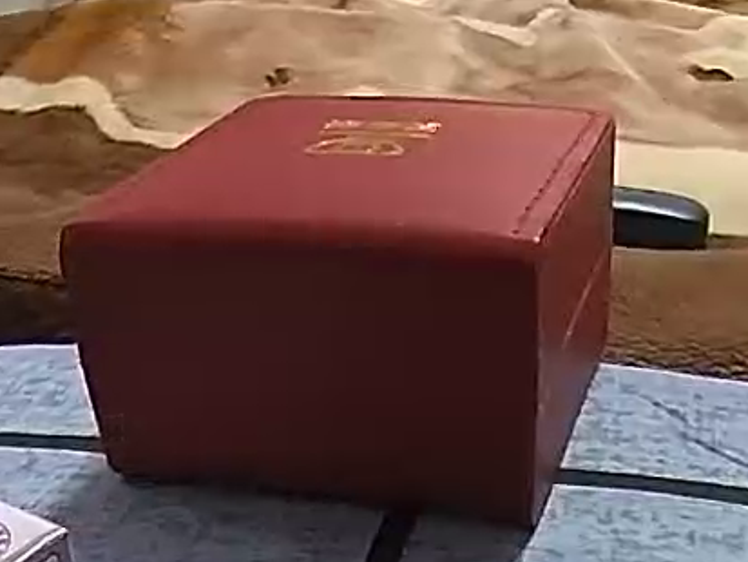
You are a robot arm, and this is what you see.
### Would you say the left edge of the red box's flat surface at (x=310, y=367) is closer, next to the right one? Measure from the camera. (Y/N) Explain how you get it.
Normal (right, down, forward): [-0.32, 0.34, -0.89]
Result: N

